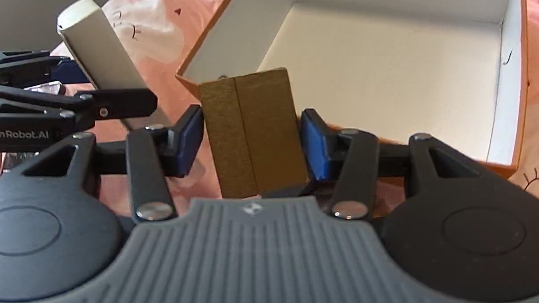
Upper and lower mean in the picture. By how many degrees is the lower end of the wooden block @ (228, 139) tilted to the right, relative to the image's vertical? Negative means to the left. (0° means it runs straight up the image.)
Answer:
11
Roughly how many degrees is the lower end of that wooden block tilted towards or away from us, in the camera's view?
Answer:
away by 6°
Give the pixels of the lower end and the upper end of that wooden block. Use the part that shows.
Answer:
(240, 198) and (217, 79)
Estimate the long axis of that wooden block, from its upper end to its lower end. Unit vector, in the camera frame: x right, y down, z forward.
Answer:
x=0.19, y=0.97, z=0.16
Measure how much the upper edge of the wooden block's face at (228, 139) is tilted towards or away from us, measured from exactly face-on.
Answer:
towards by 6°
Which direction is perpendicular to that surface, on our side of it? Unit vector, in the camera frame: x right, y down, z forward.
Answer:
x=0.13, y=0.13, z=-0.98
